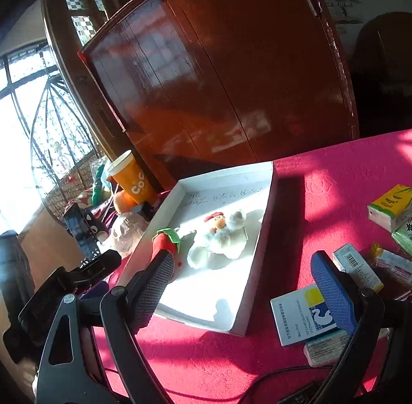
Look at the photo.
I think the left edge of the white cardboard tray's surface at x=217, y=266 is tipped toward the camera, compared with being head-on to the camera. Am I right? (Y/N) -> N
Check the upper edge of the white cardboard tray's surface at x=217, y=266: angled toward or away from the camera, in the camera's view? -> away
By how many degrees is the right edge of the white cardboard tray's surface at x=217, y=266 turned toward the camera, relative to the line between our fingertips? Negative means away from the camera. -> 22
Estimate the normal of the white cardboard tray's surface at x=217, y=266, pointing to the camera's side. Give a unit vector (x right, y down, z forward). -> [-0.49, -0.69, -0.53]
